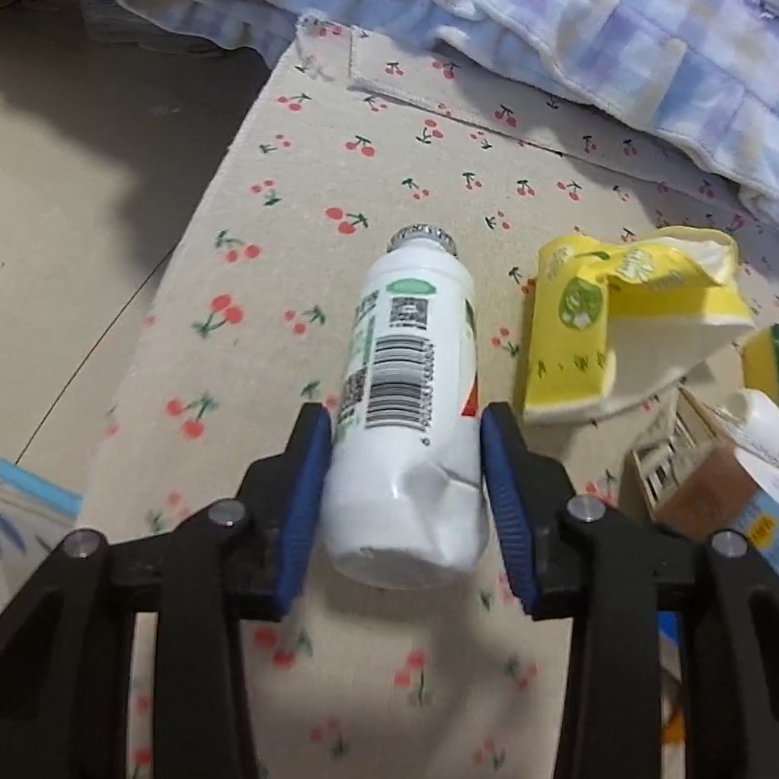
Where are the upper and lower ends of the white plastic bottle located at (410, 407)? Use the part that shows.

(428, 225) and (390, 588)

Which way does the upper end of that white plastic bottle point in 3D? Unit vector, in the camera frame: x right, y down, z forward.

x=0.11, y=-0.82, z=0.56

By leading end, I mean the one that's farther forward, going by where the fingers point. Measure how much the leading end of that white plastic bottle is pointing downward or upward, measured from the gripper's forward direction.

Upward by 29°

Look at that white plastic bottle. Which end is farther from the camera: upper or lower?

The upper end

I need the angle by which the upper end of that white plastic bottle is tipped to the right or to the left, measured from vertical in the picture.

To the right by 6°

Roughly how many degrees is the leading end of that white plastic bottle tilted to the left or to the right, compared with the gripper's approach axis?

To the right by 6°

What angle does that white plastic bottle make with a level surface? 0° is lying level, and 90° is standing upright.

12°

